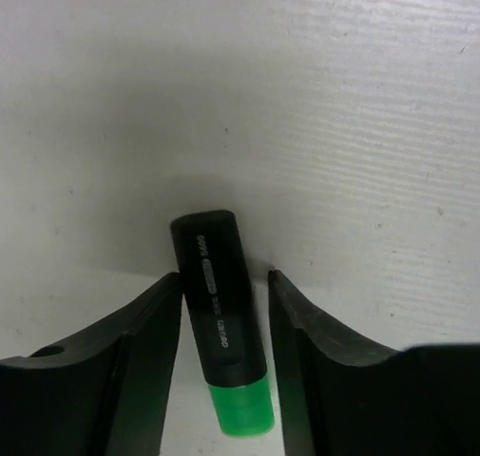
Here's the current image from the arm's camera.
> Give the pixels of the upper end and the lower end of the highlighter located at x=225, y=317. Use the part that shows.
x=203, y=211 and x=250, y=436
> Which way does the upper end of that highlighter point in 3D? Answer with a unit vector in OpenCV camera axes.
[-0.17, -0.94, -0.28]
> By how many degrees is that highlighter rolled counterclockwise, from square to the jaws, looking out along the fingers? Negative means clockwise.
11
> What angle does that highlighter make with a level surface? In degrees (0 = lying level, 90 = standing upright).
7 degrees
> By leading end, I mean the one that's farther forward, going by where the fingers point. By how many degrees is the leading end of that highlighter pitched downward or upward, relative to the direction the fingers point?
up by 57 degrees
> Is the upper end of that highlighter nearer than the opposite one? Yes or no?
yes
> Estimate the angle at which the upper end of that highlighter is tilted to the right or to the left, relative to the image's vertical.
left by 12 degrees
